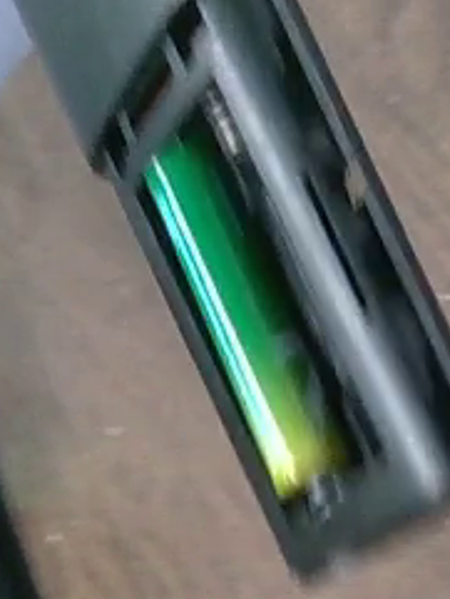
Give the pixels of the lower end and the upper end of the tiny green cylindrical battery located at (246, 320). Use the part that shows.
(318, 486) and (167, 135)
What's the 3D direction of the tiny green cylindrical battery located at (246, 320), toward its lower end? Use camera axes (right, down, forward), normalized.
[0.37, 0.85, -0.37]
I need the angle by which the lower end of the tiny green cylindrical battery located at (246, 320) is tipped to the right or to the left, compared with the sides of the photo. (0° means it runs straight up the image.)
23° right
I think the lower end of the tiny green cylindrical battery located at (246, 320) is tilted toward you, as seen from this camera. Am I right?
Yes
